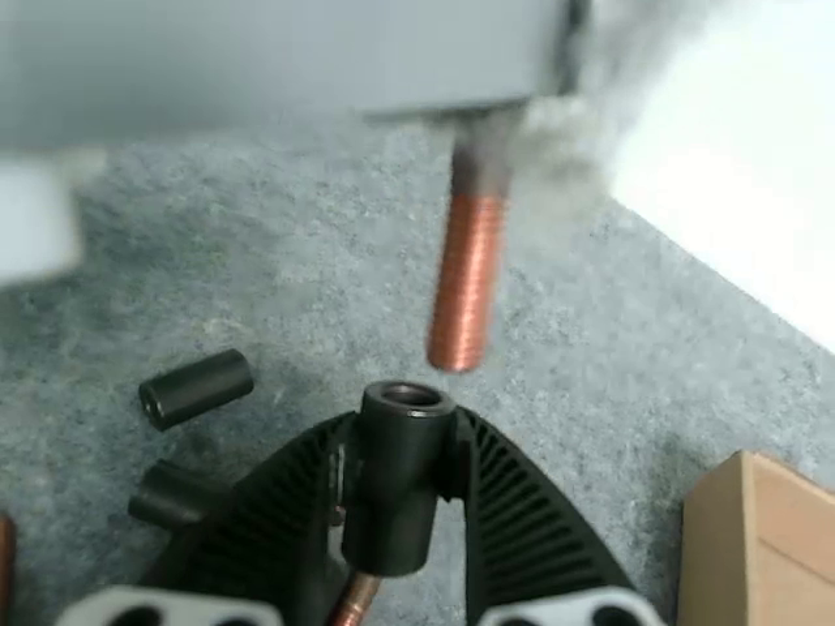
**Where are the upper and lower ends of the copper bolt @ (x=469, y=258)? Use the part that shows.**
(x=486, y=140) and (x=453, y=371)

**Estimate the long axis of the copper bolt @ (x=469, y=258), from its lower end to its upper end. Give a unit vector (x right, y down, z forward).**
(0.11, -0.94, -0.31)

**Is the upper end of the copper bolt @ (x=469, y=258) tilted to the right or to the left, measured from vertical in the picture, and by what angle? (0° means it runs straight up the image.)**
8° to the right.

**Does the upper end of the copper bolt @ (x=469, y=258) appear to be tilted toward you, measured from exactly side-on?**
Yes.

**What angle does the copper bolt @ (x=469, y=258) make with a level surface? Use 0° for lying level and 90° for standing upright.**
59°.

